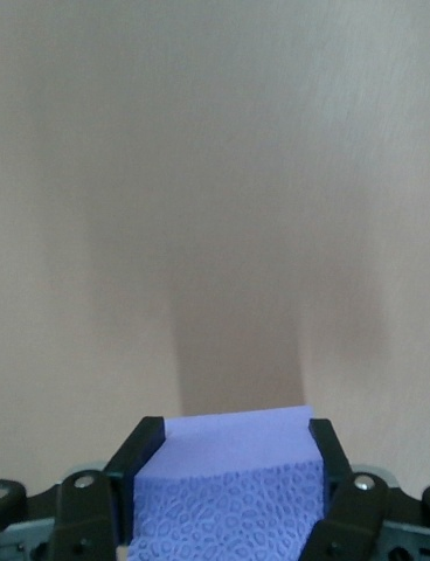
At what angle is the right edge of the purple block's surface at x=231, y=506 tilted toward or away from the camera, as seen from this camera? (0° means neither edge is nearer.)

Toward by 2 deg.

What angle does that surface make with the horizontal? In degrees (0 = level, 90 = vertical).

15 deg.

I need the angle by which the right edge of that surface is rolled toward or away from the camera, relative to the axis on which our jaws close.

Away by 2 deg.

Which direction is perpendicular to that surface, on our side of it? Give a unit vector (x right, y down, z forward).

x=-0.08, y=-0.26, z=-0.96

